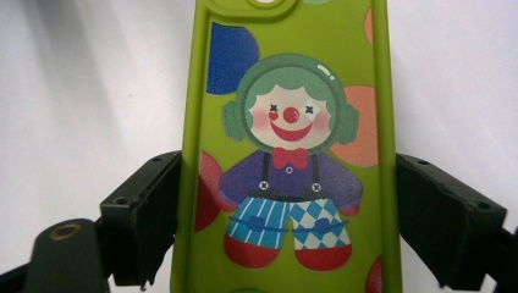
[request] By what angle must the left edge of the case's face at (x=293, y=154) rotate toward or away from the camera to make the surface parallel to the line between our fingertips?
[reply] Turn it toward the camera by 2 deg.
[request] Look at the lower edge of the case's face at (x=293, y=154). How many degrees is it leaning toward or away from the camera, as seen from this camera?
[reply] Toward by 6 deg.
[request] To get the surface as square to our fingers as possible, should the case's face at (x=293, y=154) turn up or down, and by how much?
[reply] Turn it down by 26 deg.
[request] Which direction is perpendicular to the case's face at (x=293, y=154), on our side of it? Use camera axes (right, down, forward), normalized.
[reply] x=-0.03, y=-0.14, z=-0.99
